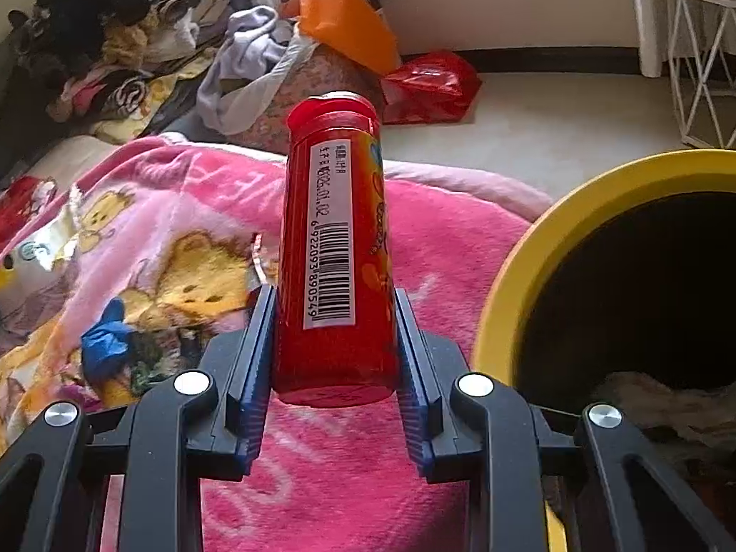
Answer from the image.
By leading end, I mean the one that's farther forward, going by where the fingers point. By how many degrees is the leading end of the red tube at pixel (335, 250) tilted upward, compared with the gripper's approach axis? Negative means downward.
39
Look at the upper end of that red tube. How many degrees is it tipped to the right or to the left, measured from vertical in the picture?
right by 1°
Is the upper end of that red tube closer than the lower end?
no
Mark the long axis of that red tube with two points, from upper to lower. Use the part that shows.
(338, 92) and (331, 407)
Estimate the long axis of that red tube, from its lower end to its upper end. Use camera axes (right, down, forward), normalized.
x=-0.02, y=-0.90, z=0.43
